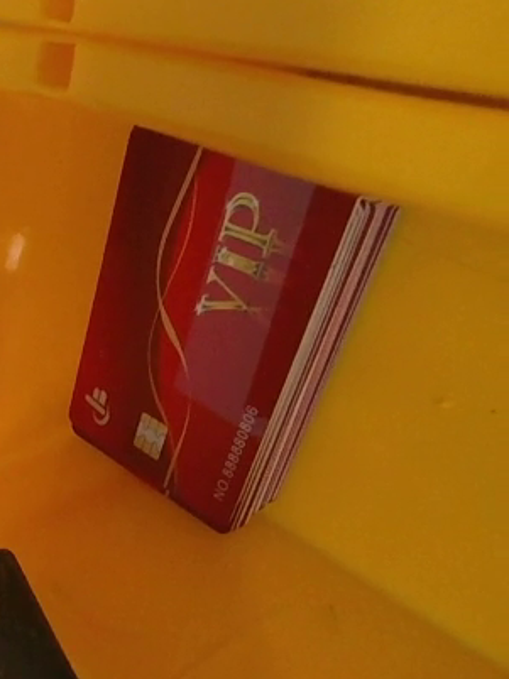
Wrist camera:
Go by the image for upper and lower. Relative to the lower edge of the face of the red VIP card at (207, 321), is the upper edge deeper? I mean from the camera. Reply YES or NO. NO
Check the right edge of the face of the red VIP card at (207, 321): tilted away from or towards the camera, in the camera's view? Towards
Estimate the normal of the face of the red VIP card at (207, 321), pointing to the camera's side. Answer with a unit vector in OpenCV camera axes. (-0.45, 0.23, -0.86)
